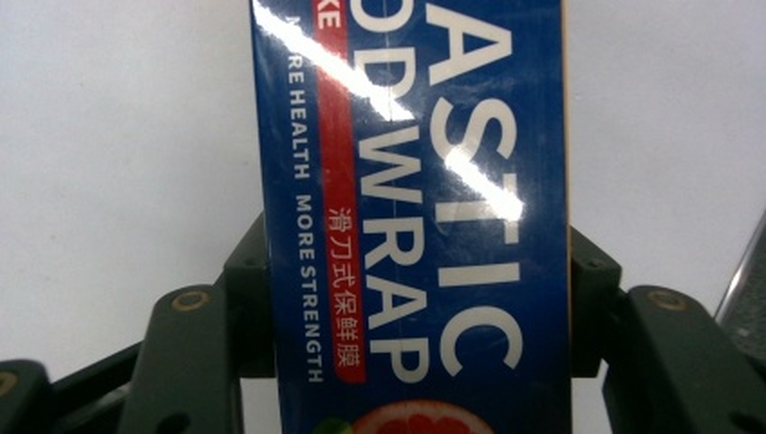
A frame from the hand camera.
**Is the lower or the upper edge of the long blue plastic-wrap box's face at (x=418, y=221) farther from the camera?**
lower

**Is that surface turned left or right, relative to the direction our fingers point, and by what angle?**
0°

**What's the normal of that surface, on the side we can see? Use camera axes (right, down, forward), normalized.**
x=0.00, y=0.13, z=-0.99

